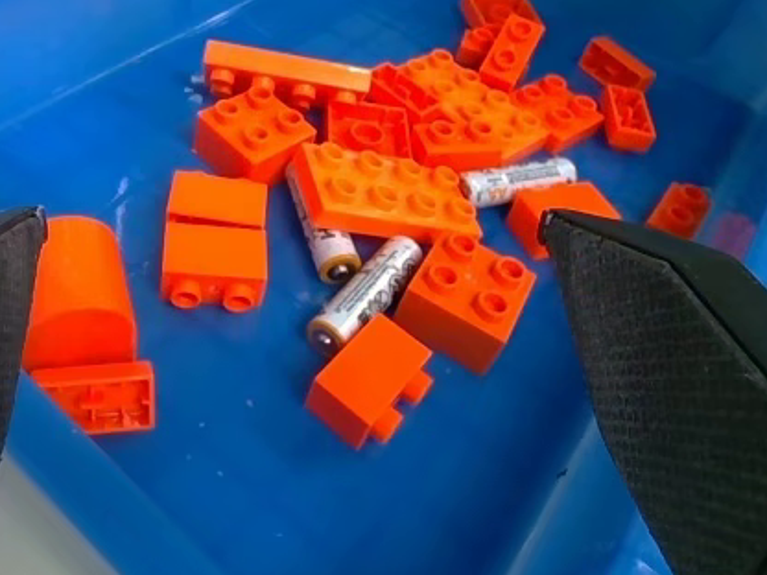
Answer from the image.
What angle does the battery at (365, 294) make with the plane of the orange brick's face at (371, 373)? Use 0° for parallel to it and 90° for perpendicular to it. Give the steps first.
Ends: upper (415, 241); lower (315, 346)
Axis, lower to upper (right, down, forward): [0.56, -0.60, 0.58]
Other normal: [0.22, -0.60, -0.77]
Result: 2°
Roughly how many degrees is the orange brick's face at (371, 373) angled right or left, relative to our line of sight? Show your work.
Normal (right, down, forward): [0.22, -0.60, -0.77]
Result: Right by 15°
